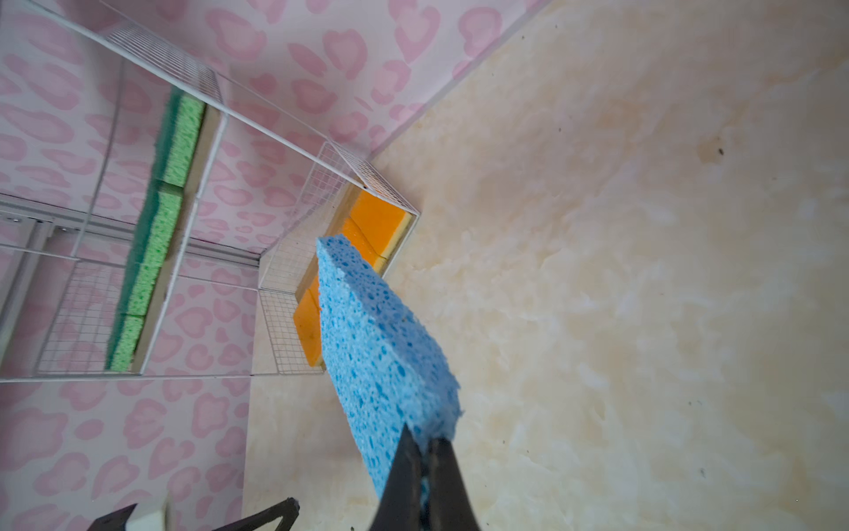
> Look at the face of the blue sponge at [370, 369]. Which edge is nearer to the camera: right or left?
the right edge
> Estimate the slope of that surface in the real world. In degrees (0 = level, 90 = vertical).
19°
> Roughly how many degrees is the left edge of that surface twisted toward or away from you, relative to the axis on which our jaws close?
away from me by 55°
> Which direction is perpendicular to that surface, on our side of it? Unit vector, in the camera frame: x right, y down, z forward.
x=-0.81, y=0.05, z=-0.59
